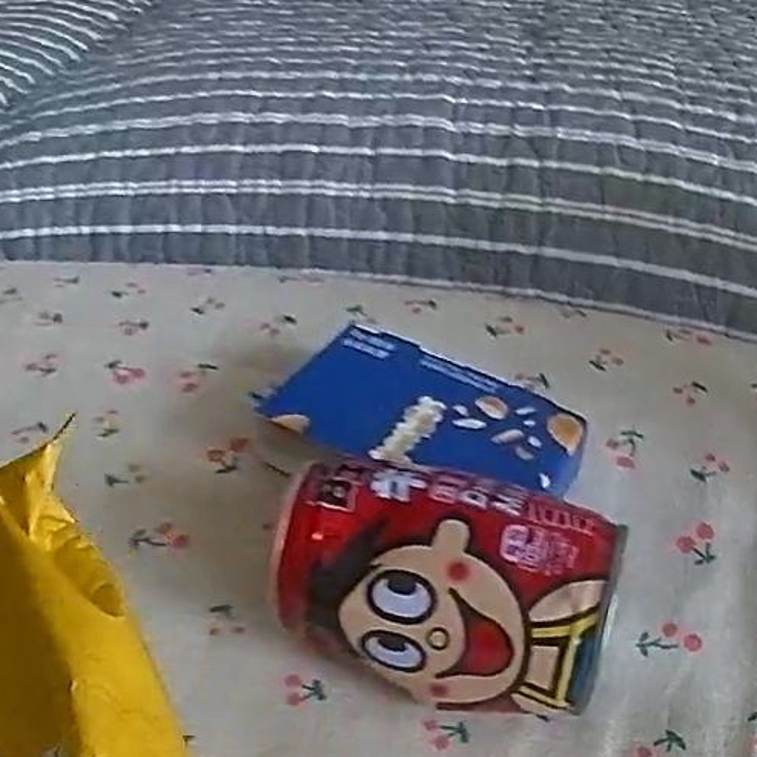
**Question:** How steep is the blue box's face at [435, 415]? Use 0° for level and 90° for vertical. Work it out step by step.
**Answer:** Normal (right, down, forward): (-0.01, -0.77, -0.64)
Up: (-0.03, -0.80, -0.60)
Result: 3°.

